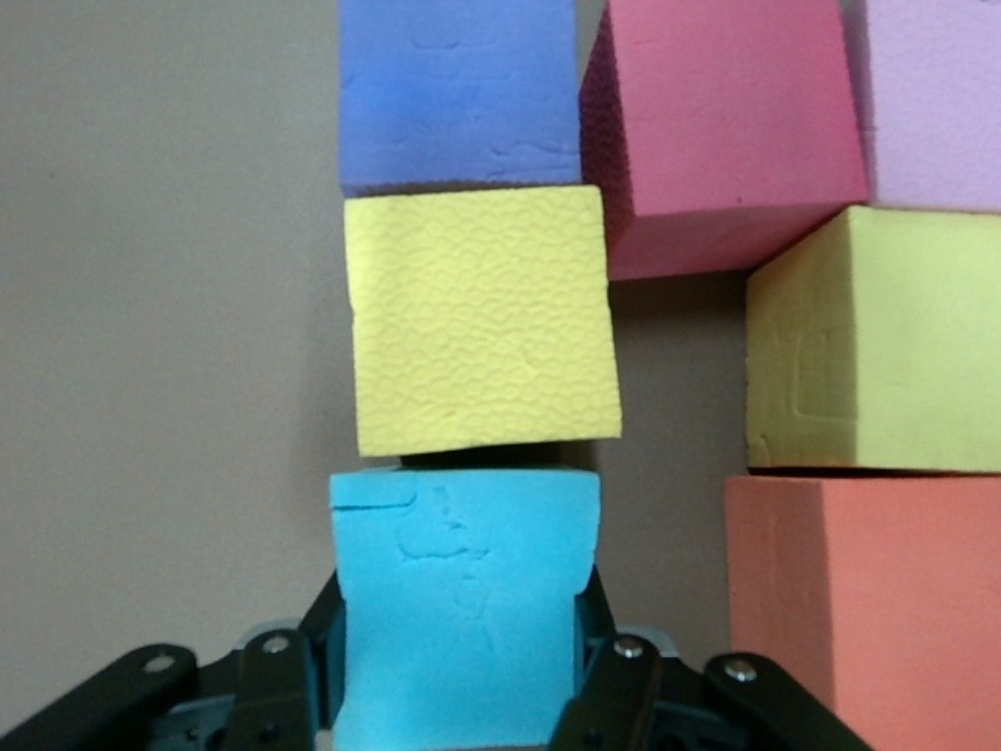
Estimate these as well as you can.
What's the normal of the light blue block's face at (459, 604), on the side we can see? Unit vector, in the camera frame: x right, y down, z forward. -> (0.05, -0.13, -0.99)
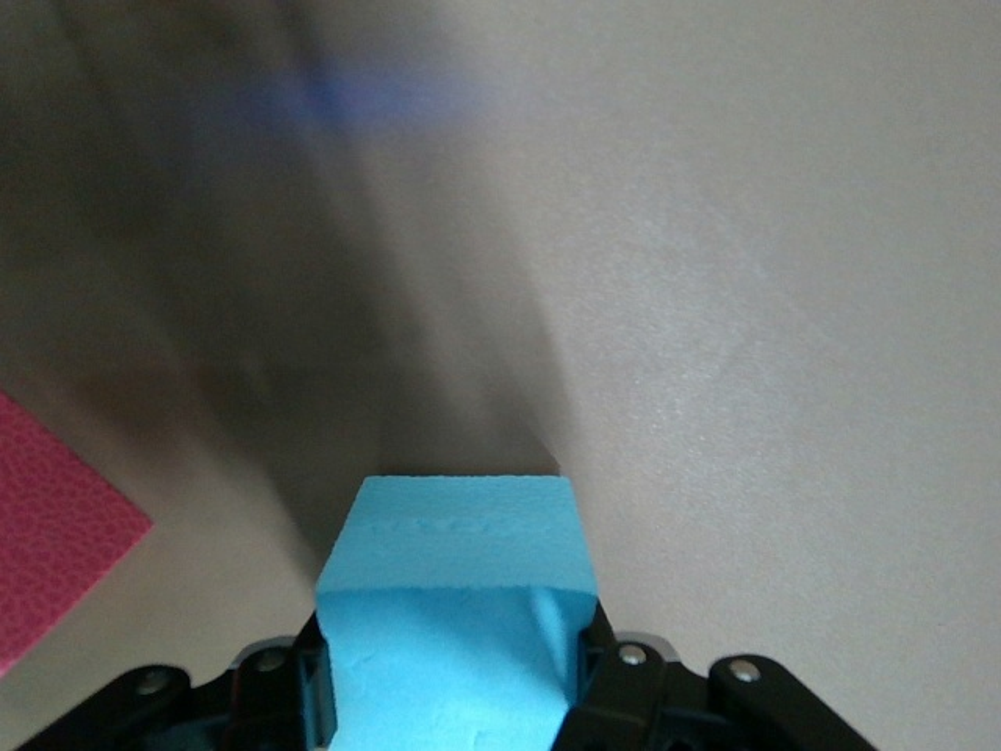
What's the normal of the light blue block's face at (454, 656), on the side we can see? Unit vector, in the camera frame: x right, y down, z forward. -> (0.06, 0.15, -0.99)
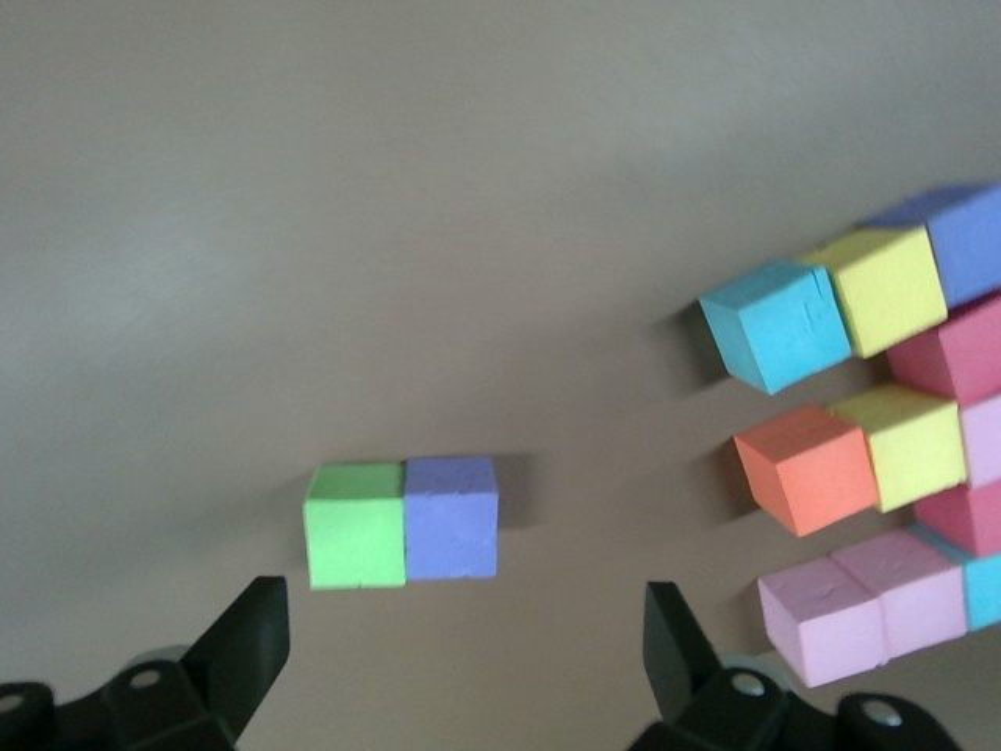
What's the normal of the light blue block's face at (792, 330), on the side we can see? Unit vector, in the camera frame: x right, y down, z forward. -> (0.10, 0.24, -0.97)
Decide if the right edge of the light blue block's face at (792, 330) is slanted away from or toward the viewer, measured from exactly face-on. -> Away from the viewer
